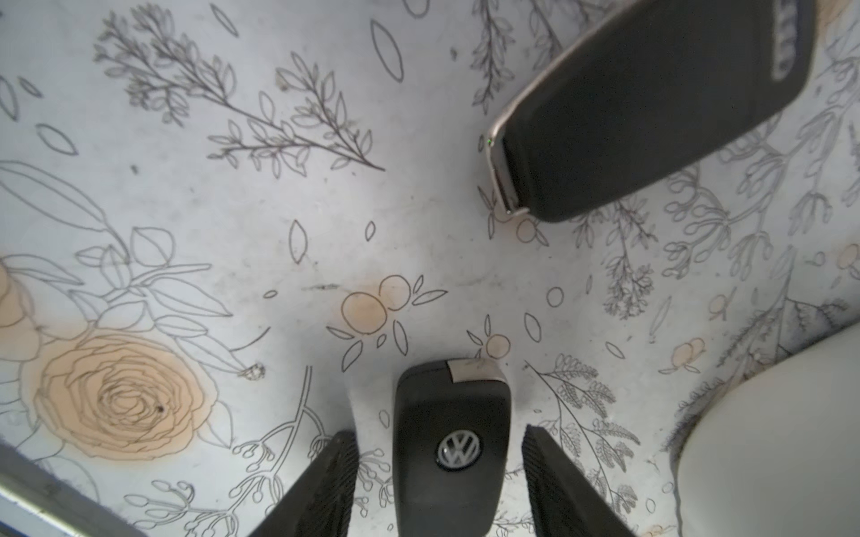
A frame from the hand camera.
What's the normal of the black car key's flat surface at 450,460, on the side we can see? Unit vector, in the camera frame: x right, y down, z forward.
(0.14, 0.28, -0.95)

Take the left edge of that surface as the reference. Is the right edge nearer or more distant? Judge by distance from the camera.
more distant

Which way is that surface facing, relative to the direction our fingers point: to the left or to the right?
right

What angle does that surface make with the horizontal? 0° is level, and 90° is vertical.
2 degrees

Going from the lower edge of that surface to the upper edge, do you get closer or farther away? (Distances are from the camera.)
closer

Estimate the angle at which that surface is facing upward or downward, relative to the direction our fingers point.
10 degrees up

